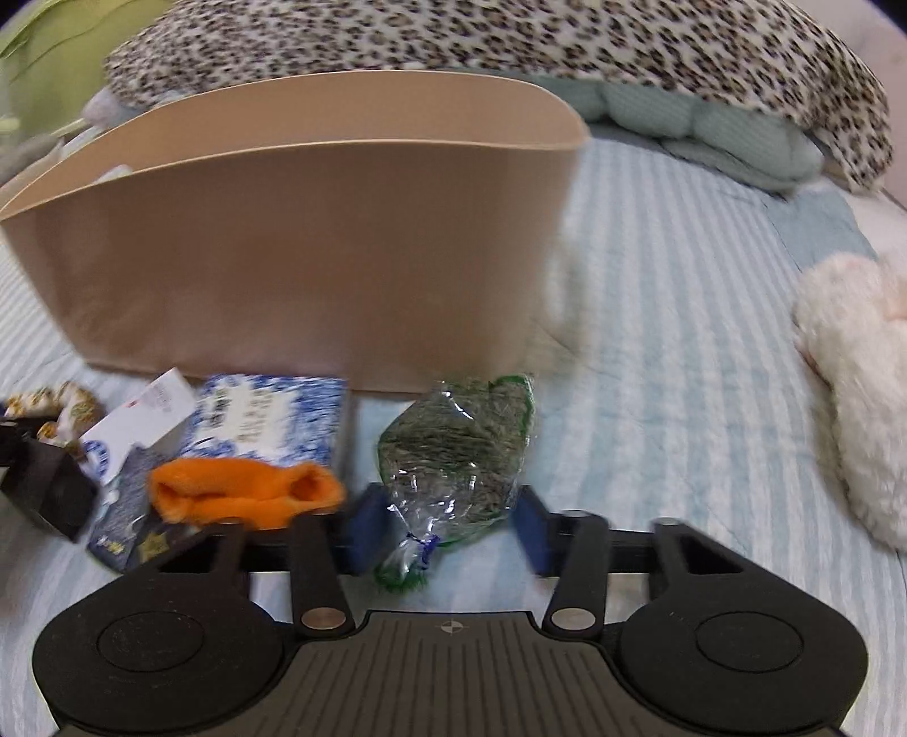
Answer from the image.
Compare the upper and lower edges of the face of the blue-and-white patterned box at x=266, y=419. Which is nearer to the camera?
Lower.
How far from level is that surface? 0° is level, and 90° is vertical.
3 deg.
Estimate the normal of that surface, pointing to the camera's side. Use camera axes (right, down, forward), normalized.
(0.06, -0.71, -0.70)
